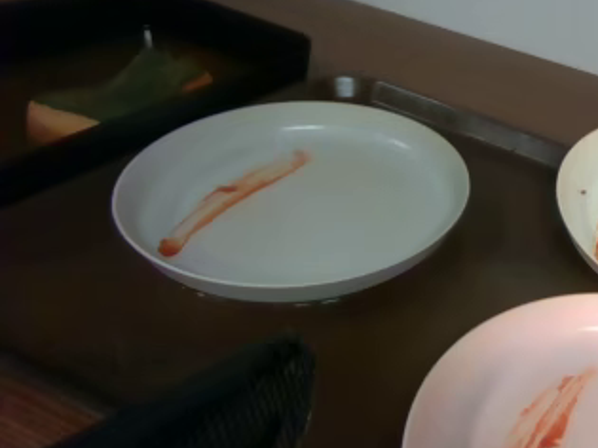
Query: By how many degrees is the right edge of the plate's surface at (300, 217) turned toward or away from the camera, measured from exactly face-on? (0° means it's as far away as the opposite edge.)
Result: 4 degrees toward
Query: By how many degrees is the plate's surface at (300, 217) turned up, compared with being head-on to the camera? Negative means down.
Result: 51
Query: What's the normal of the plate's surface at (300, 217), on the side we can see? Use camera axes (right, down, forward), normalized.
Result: (-0.05, -0.77, -0.63)
